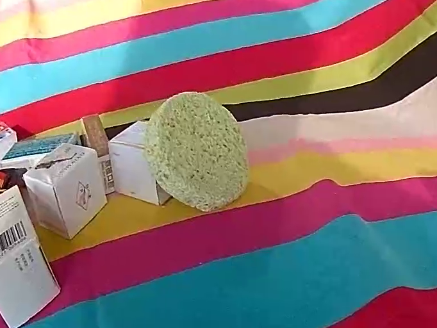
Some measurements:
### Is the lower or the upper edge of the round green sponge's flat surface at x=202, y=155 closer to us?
lower

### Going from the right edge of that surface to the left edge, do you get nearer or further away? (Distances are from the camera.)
nearer

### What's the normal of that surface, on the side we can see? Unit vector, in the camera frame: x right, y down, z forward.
x=0.59, y=-0.33, z=-0.74

